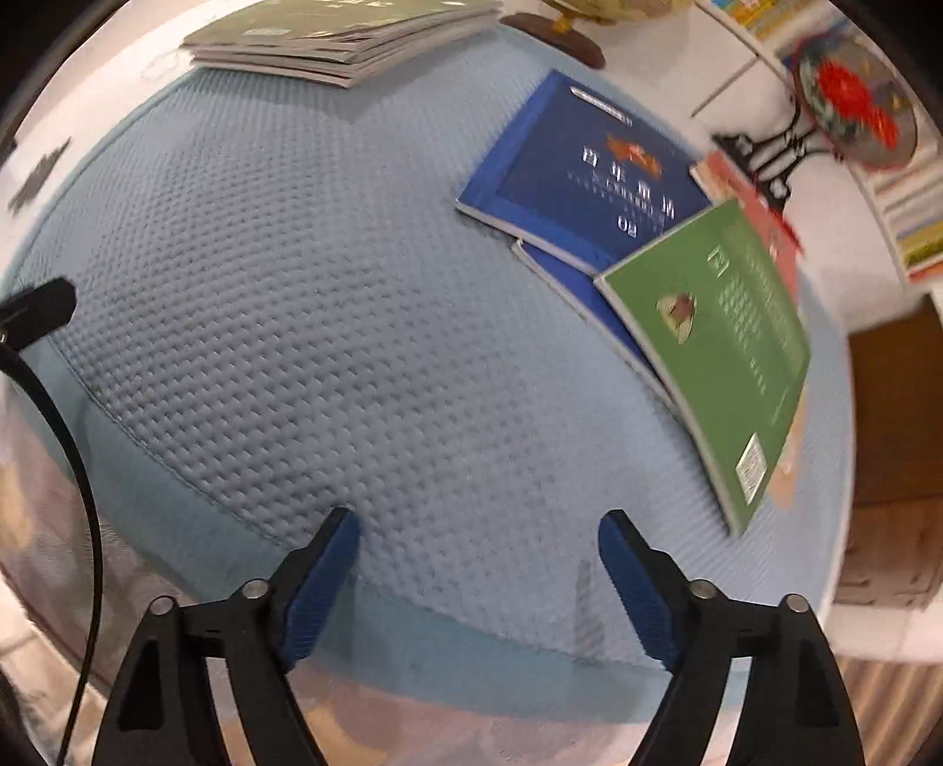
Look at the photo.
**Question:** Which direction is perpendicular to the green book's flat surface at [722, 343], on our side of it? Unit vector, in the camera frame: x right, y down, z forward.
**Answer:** x=0.29, y=-0.19, z=-0.94

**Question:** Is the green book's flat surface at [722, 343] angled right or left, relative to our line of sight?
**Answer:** Right.

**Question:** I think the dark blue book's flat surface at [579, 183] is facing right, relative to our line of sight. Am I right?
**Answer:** Yes.

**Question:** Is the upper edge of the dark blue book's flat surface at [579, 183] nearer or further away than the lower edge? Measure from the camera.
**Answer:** Further away.

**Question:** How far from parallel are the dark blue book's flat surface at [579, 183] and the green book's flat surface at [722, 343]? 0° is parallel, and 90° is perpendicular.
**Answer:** 5°.

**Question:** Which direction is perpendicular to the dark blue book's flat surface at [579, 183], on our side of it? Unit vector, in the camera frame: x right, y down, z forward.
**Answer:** x=0.25, y=-0.26, z=-0.93

